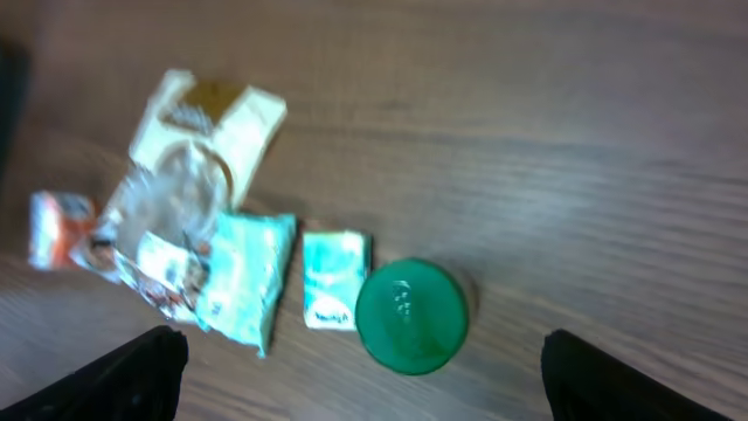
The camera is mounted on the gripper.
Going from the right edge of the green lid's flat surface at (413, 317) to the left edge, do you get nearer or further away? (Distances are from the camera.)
Further away.

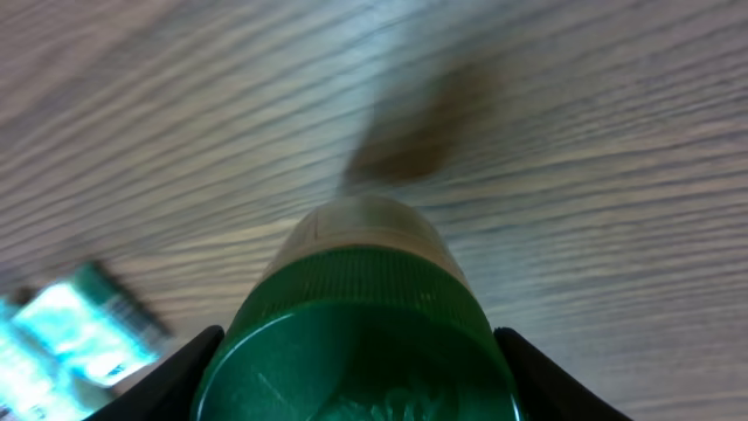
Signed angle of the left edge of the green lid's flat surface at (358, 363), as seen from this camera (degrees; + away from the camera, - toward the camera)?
2

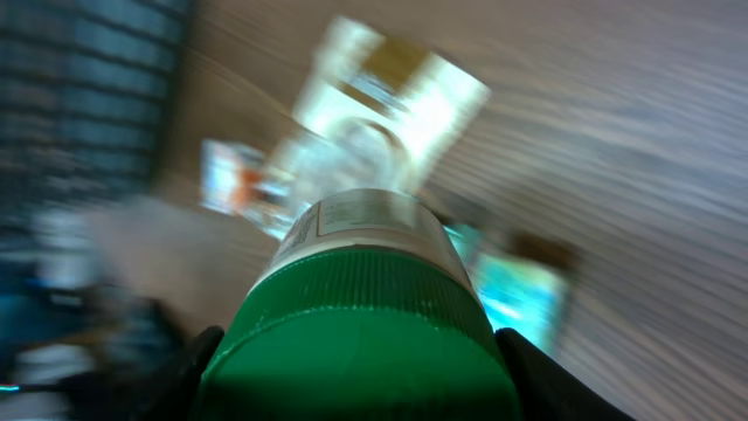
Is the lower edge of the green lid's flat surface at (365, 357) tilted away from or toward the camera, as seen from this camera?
Away.

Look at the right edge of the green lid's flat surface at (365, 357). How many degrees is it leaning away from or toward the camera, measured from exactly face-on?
Toward by 1 degree.

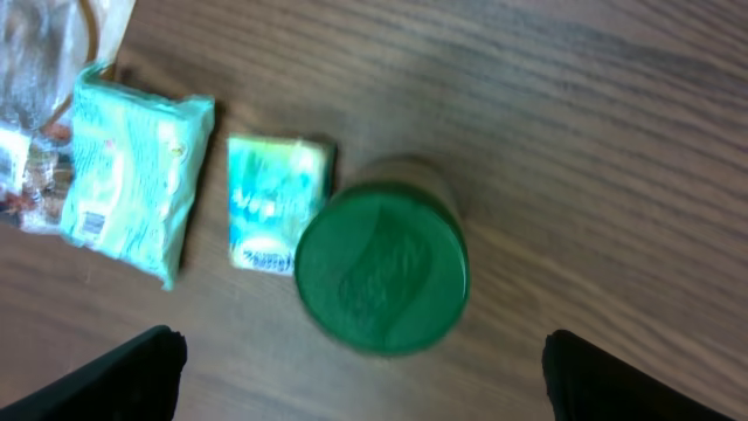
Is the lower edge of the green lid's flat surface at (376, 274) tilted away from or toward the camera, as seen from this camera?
Away.

